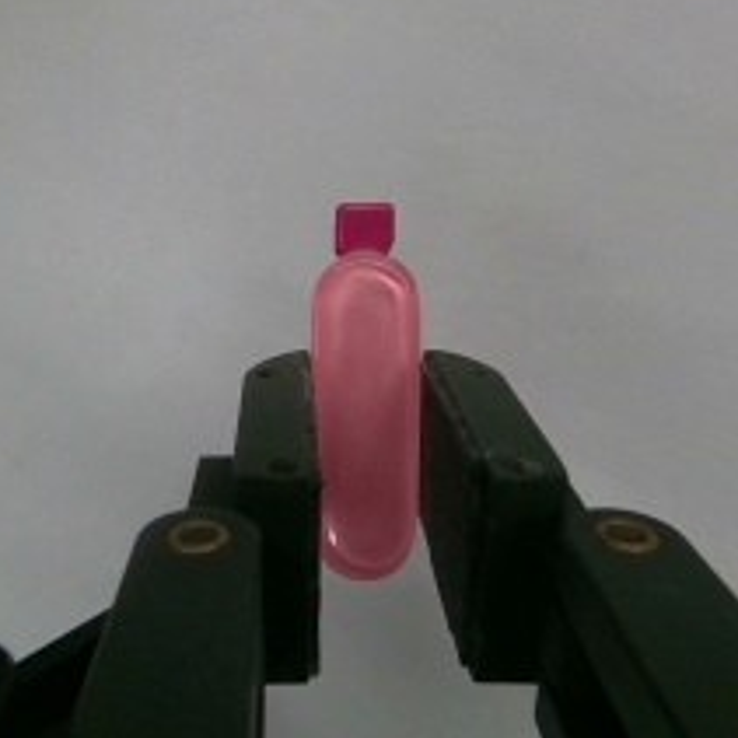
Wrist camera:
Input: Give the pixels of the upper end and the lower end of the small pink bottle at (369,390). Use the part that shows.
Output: (361,204) and (376,578)
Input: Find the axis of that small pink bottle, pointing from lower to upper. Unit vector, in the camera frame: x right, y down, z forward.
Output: [-0.04, -0.99, -0.12]
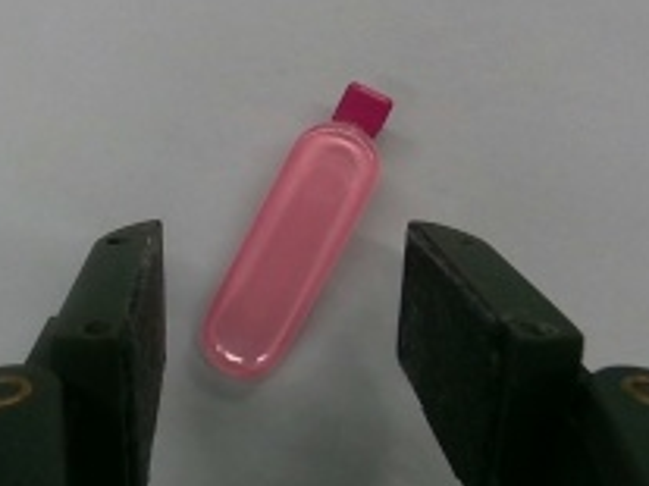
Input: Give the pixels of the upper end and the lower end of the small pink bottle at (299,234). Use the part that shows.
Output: (374,90) and (225,373)
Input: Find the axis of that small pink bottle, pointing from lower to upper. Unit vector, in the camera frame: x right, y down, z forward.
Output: [0.47, -0.88, -0.05]
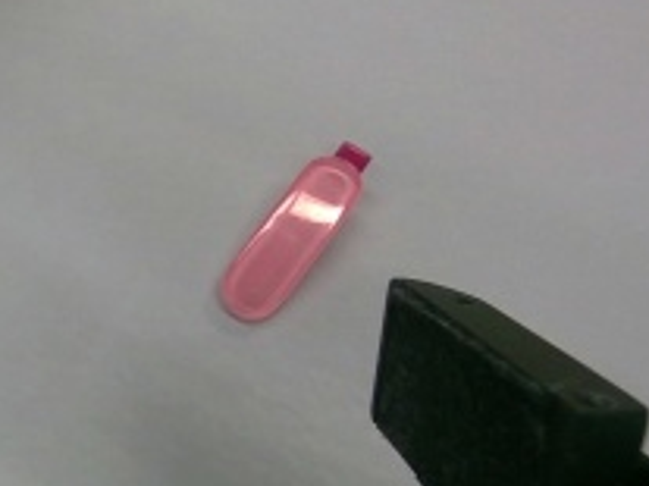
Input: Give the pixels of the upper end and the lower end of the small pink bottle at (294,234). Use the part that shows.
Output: (359,148) and (233,314)
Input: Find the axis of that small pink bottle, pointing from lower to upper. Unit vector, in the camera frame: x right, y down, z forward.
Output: [0.52, -0.74, 0.42]
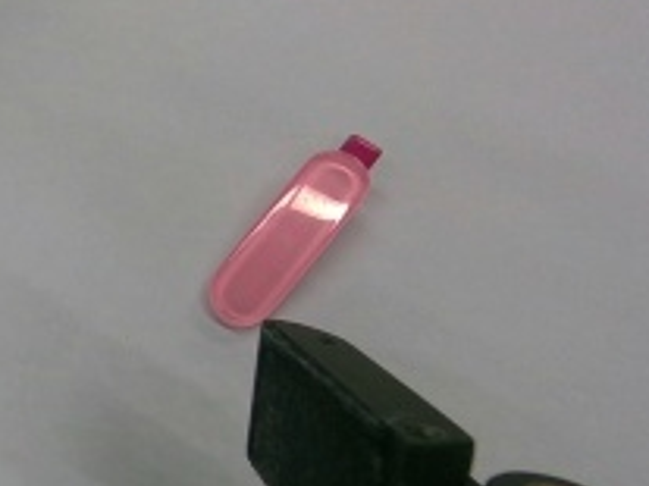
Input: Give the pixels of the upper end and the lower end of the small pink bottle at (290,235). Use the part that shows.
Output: (365,139) and (221,322)
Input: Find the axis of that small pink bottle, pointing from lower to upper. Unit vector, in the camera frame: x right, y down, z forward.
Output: [0.54, -0.74, 0.40]
